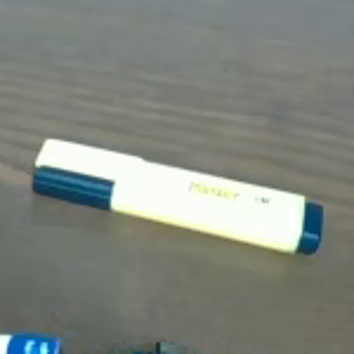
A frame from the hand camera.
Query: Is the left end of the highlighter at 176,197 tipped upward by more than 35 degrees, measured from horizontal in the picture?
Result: No
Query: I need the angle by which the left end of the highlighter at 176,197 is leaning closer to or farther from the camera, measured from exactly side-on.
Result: Farther from the camera by 2 degrees
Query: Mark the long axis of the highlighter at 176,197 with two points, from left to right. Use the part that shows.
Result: 35,163 and 322,233
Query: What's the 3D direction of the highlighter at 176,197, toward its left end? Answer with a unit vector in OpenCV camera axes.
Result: x=-0.97, y=-0.24, z=0.04
